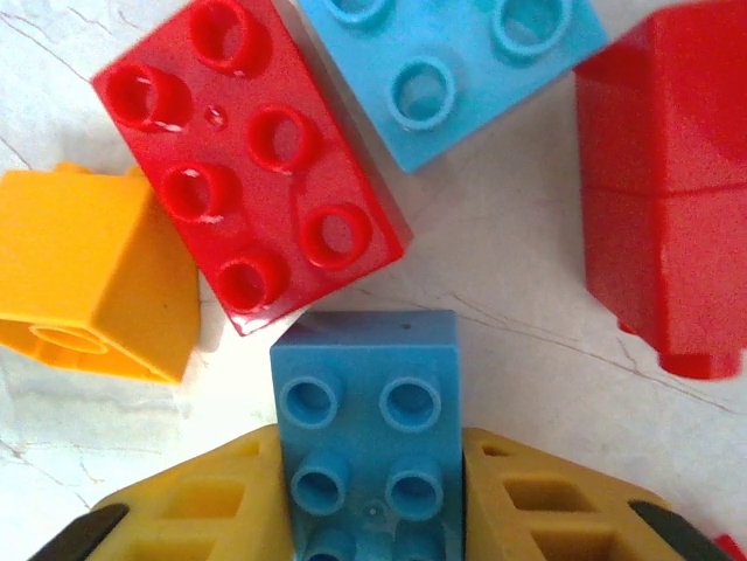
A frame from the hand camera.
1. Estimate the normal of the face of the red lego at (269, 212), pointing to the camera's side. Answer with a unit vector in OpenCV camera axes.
x=-0.14, y=0.24, z=-0.96
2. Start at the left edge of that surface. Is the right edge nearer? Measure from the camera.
yes
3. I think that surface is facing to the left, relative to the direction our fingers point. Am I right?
yes
